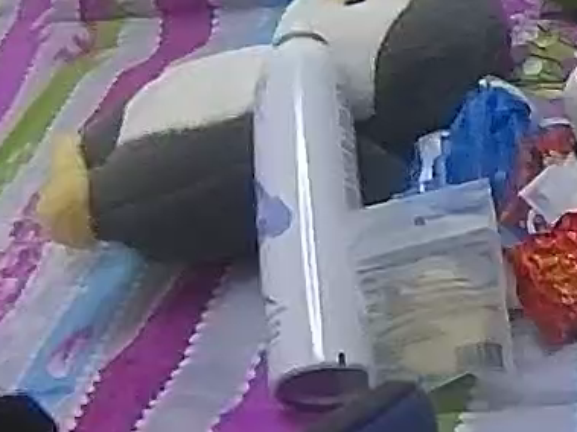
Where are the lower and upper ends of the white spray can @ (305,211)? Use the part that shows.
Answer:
(316,386) and (302,35)
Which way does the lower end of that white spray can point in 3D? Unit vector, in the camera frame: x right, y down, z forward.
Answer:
[0.02, 0.84, -0.54]
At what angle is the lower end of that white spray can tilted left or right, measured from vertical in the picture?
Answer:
2 degrees right
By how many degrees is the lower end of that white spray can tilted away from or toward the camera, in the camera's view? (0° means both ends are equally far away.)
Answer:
34 degrees toward the camera
